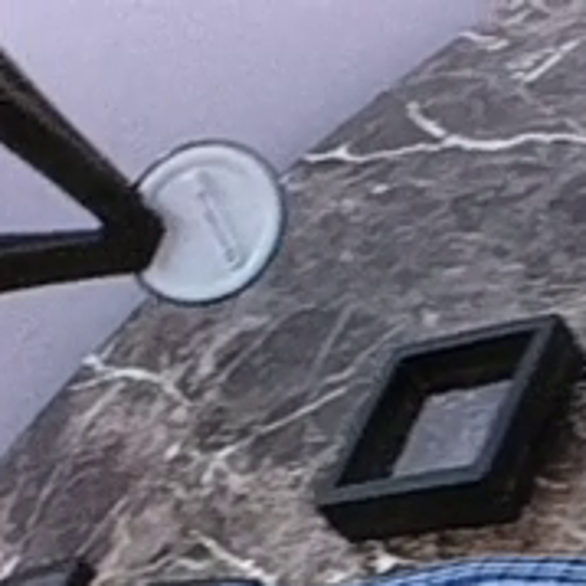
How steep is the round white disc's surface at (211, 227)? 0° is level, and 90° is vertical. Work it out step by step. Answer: Normal (right, down, forward): (0.11, 0.28, -0.95)
Up: (-0.57, -0.73, -0.38)
Result: 85°
